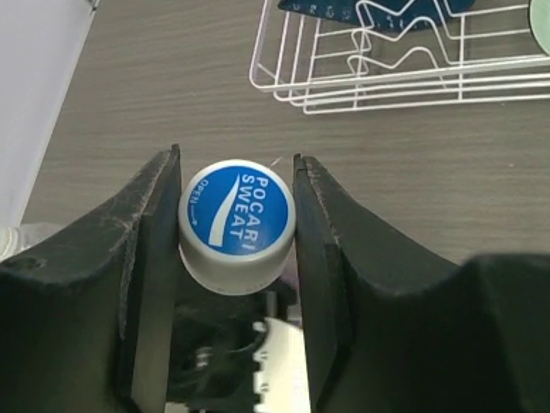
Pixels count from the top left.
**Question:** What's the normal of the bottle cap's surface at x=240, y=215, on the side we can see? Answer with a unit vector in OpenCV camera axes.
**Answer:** (0.17, -0.49, -0.86)

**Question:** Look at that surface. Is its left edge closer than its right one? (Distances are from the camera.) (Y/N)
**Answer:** Y

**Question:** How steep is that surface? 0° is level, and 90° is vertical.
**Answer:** 40 degrees

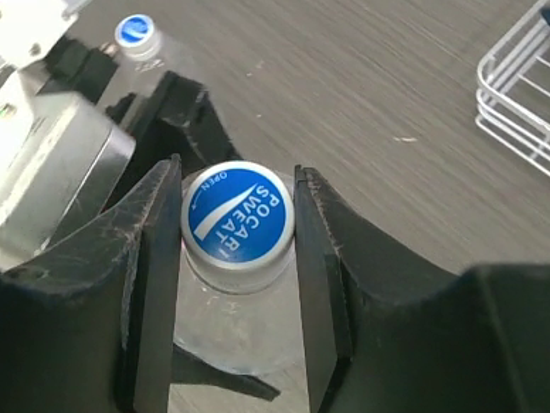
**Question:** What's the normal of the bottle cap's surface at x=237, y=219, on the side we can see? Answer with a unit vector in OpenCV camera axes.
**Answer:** (0.03, -0.23, -0.97)

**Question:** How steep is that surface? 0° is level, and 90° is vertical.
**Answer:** 10 degrees

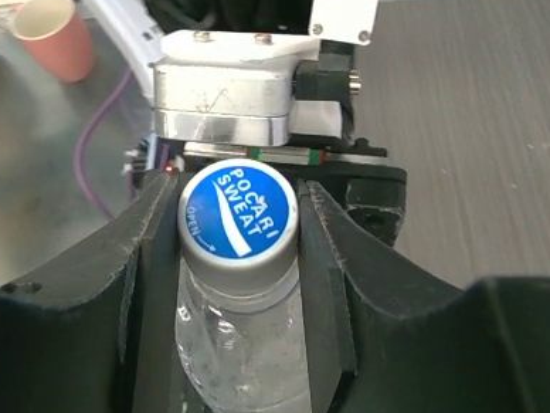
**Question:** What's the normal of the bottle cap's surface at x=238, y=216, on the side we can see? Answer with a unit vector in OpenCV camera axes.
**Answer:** (0.02, -0.41, -0.91)

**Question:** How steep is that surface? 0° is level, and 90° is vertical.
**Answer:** 7 degrees

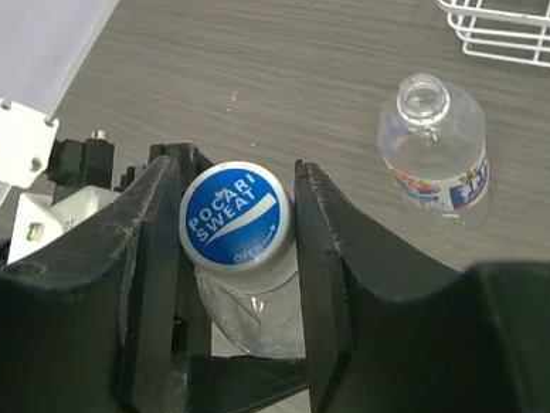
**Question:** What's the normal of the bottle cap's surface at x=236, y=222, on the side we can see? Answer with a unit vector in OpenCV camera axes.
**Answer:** (-0.14, -0.23, -0.96)

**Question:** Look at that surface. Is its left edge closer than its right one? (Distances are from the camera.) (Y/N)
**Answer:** N

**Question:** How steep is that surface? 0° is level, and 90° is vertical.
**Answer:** 13 degrees

